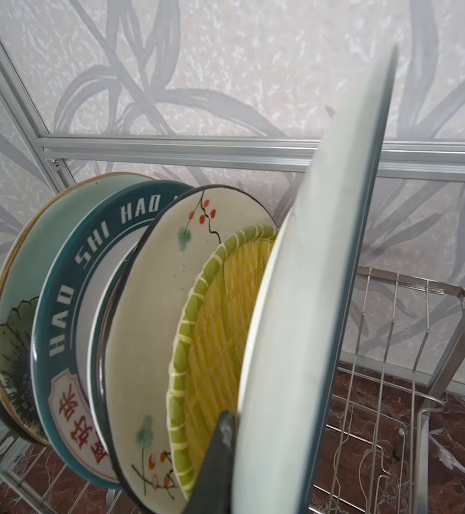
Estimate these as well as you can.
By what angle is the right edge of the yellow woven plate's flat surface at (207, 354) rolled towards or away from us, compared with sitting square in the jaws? 60° away from us
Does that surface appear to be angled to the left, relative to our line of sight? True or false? false
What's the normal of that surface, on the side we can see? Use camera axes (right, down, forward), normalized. [0.86, -0.02, -0.52]
